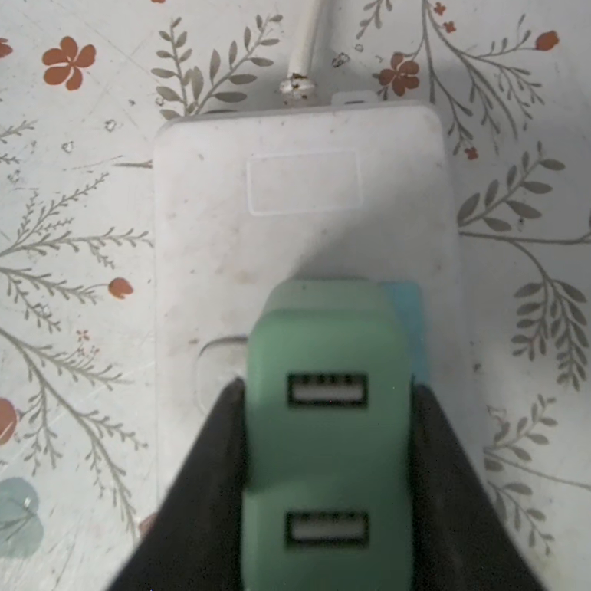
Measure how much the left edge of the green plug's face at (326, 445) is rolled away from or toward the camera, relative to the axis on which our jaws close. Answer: 3° toward.
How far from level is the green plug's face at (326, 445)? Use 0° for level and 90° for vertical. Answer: 2°.
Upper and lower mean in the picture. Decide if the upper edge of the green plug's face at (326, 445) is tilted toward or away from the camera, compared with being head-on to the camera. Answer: Toward.
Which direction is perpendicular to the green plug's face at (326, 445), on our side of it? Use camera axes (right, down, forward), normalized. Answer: (-0.01, 0.13, -0.99)
